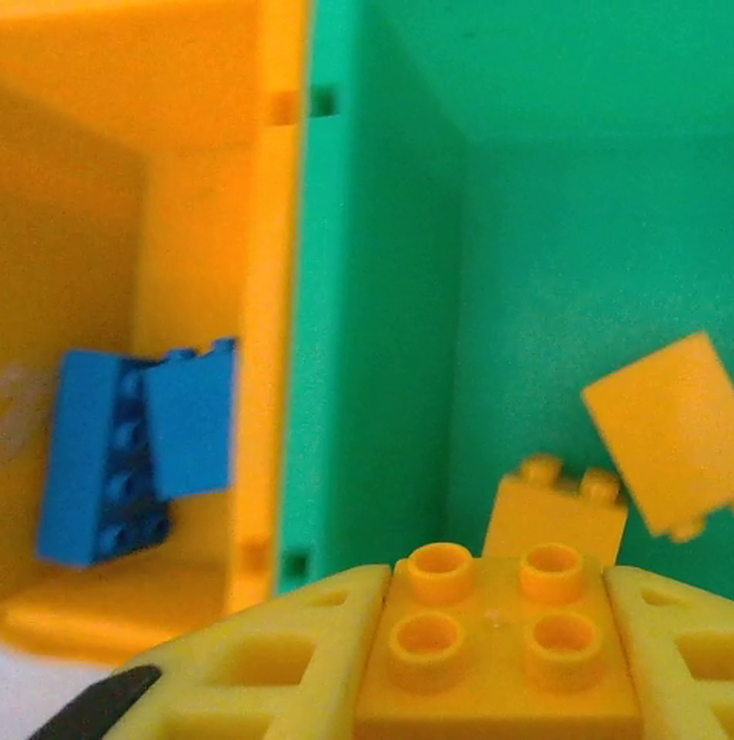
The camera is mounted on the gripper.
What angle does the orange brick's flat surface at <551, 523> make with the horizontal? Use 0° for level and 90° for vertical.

2 degrees.

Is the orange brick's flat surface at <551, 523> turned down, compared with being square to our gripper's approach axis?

No.

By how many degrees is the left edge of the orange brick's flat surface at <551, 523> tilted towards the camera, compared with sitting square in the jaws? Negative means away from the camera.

-12

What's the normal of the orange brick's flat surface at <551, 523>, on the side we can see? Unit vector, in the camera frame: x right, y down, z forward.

x=-0.40, y=-0.07, z=-0.91

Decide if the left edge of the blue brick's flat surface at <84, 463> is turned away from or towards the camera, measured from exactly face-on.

Away from the camera.

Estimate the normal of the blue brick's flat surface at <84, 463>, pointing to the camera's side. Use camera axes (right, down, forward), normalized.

x=-0.39, y=-0.04, z=-0.92

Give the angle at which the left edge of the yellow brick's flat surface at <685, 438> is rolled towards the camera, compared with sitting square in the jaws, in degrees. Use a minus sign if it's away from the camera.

-11

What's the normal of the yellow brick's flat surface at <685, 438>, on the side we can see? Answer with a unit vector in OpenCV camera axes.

x=-0.39, y=-0.03, z=-0.92

